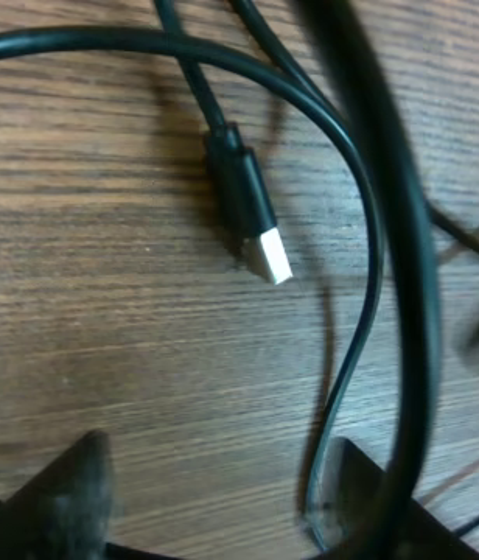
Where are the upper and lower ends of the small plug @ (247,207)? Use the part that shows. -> (215,128) and (277,284)
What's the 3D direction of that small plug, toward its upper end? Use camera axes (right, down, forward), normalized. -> (-0.36, -0.85, -0.39)
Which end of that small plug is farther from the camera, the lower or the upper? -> lower
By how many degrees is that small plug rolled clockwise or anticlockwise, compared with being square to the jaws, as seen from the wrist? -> 23 degrees anticlockwise
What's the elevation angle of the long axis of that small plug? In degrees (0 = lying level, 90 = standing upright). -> 4 degrees
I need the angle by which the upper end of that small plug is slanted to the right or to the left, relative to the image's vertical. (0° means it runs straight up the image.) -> 22 degrees left
